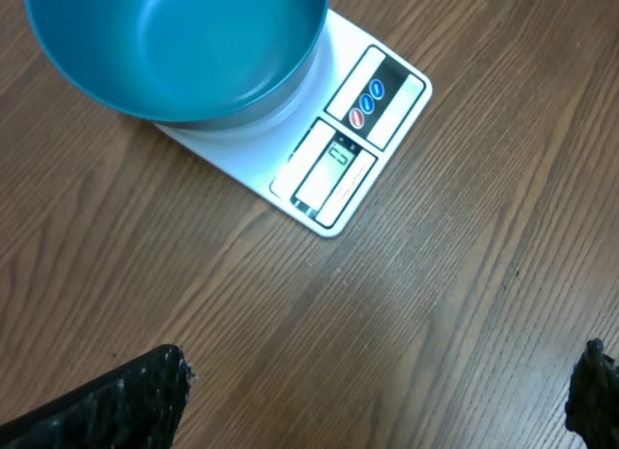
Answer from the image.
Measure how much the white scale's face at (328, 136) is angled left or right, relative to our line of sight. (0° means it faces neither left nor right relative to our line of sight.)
3 degrees right
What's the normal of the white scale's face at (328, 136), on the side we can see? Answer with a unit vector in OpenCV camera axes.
(0.00, -0.05, -1.00)
